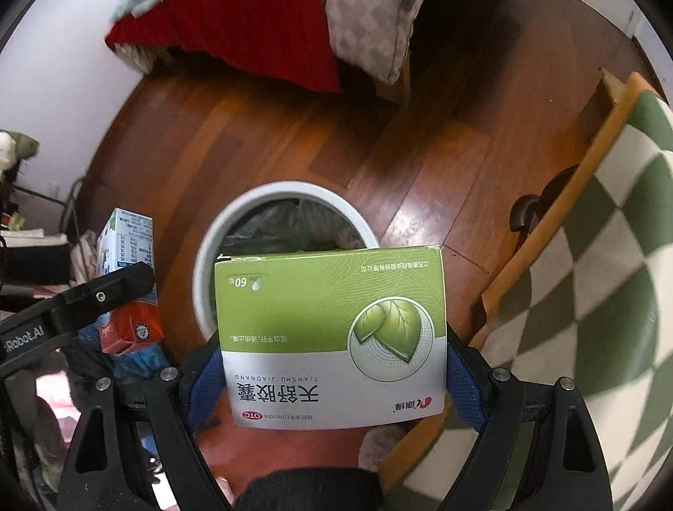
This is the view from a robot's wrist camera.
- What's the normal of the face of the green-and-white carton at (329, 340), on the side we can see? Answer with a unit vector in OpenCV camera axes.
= [0.02, -0.08, -1.00]
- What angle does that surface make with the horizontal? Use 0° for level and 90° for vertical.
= 16°
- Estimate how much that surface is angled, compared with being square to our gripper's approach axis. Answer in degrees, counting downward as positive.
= -21
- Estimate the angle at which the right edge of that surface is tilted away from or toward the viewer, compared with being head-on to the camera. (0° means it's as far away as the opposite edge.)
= 0°
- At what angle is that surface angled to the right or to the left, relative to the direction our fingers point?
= 1° right
